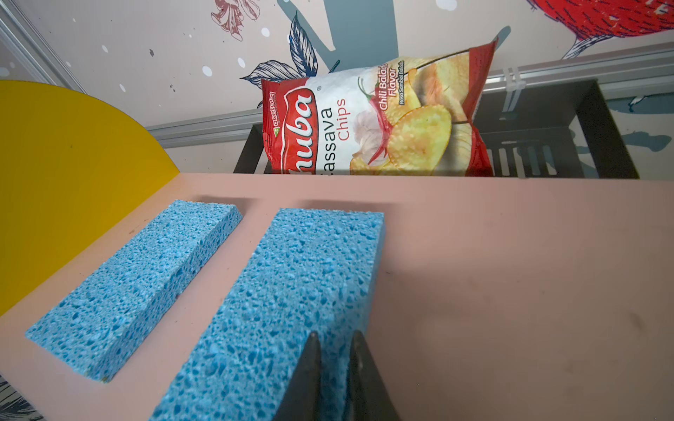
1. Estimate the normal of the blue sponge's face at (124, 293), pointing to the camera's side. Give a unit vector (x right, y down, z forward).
x=-0.21, y=-0.73, z=-0.65
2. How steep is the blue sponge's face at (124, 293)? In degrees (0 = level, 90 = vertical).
0 degrees
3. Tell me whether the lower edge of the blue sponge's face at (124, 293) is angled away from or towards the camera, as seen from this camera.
towards the camera
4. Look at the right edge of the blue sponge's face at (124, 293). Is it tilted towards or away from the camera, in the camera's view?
towards the camera
